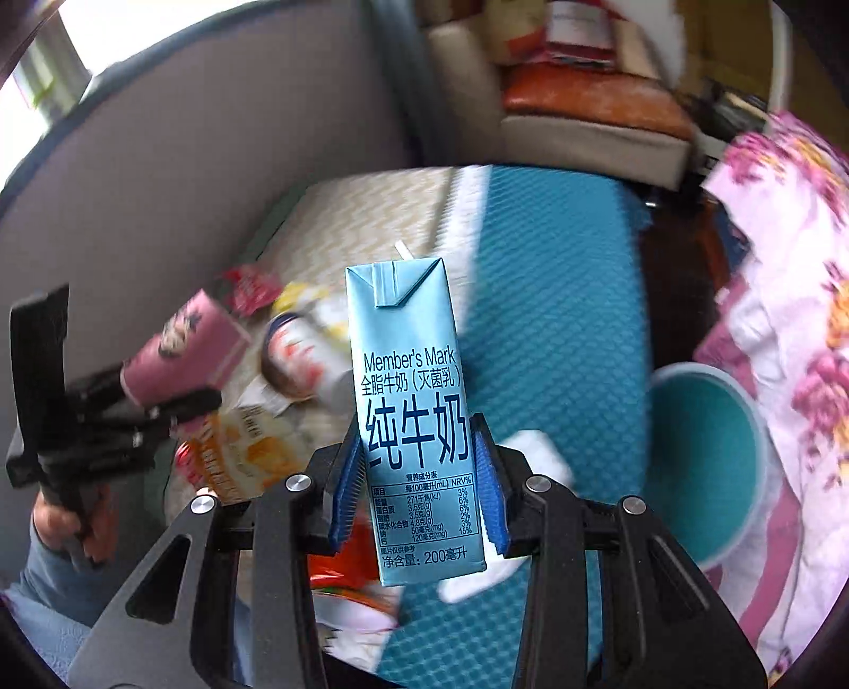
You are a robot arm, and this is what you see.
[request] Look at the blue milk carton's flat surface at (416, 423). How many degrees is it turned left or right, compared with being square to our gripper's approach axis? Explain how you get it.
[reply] Normal (right, down, forward): (0.04, -0.22, -0.98)
Fingers: (-0.02, -0.26, 0.96)
Result: 1 degree right
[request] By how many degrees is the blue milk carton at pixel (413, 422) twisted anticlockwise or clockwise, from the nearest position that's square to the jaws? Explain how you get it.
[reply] Ends: upper (397, 260); lower (430, 581)
Axis, lower to upper (right, down, forward): (-0.10, -0.97, 0.21)
Fingers: (-0.02, -0.26, 0.96)
Result: 7 degrees anticlockwise
